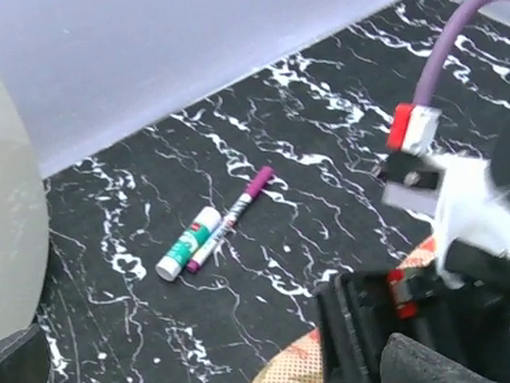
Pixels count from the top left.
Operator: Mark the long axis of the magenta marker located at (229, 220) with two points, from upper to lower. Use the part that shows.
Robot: (270, 167) and (190, 272)
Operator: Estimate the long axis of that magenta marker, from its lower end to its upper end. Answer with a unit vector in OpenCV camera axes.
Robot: (0.50, -0.65, 0.58)
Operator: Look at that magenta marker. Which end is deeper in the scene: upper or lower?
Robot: Upper.
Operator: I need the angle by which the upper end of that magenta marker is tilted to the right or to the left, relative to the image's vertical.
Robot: Right by 37°.
